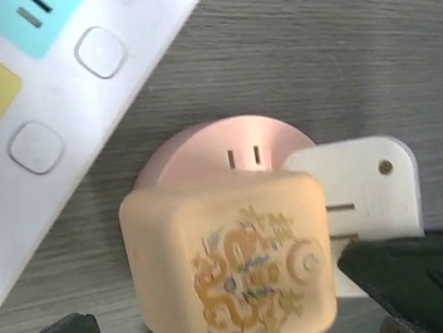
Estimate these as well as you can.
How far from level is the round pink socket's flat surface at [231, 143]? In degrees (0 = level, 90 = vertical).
2 degrees

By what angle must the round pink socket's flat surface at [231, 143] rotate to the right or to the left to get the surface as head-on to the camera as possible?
turn it to the left by 26 degrees

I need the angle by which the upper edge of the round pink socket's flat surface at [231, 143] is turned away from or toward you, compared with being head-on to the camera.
away from me by 6 degrees

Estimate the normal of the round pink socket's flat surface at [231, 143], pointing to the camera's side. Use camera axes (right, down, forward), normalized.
x=0.42, y=-0.06, z=-0.91

